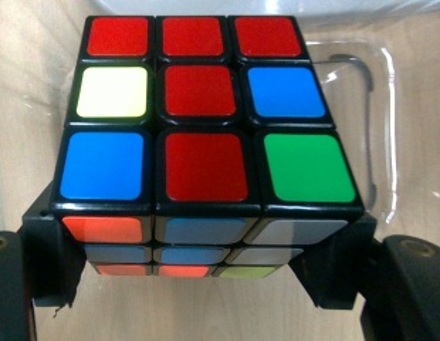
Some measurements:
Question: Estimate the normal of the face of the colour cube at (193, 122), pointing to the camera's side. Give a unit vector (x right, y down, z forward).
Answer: x=0.18, y=-0.43, z=-0.89

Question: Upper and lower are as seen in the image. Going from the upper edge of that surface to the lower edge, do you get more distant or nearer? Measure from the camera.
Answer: Nearer

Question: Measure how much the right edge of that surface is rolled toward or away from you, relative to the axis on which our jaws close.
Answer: 1° toward me

